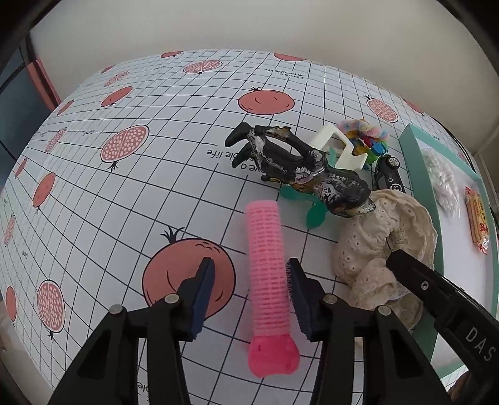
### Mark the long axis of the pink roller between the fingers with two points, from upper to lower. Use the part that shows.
<261, 200> and <274, 376>

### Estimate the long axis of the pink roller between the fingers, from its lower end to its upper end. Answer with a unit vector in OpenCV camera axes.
x=-0.06, y=-0.88, z=0.48

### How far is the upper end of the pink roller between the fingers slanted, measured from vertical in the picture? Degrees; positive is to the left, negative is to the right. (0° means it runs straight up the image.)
4

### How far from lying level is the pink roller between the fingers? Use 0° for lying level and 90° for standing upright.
1°

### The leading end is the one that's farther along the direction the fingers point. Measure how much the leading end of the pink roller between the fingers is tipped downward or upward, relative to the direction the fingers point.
50° up

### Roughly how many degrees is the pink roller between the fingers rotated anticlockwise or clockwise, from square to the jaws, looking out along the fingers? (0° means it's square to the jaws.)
4° anticlockwise

